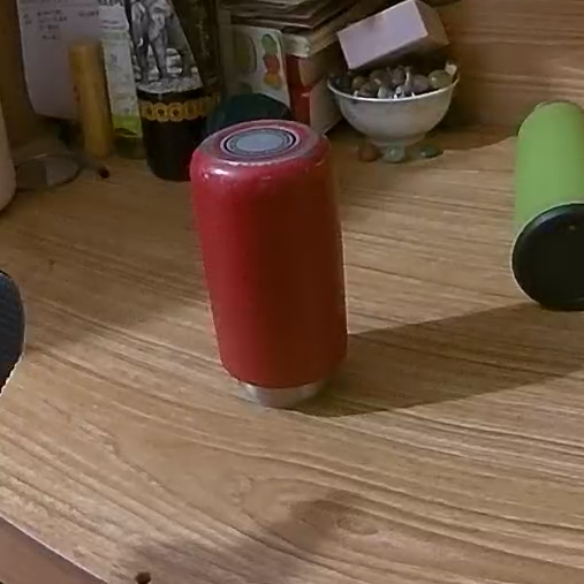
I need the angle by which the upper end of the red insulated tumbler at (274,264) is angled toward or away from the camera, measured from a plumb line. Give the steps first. Ends: upper (257,121); lower (292,406)
Axis, lower to upper (right, down, forward): [-0.10, -0.85, -0.53]
Up: [-0.09, -0.82, -0.57]
Result: 3° away.
